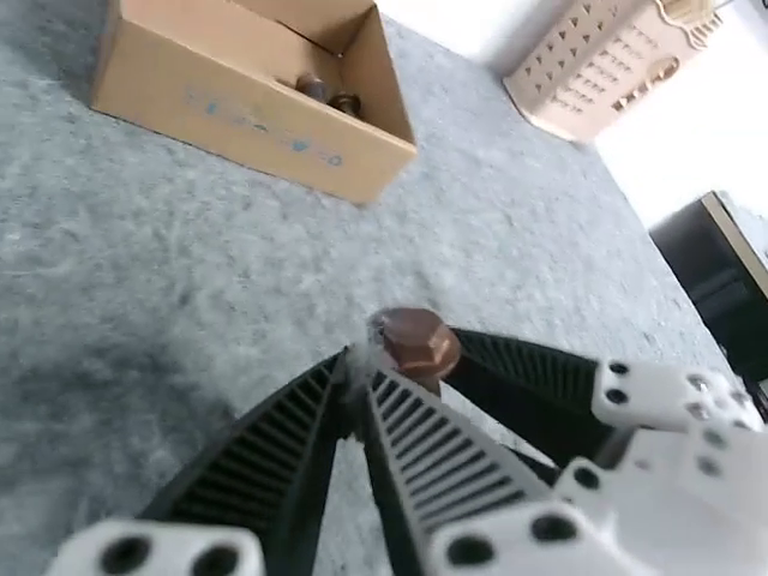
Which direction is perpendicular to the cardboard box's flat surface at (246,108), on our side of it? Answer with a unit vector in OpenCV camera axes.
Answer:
(0.17, 0.83, -0.53)
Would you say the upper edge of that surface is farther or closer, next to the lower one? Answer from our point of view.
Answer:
Closer.
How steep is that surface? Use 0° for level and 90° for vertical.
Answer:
90°.
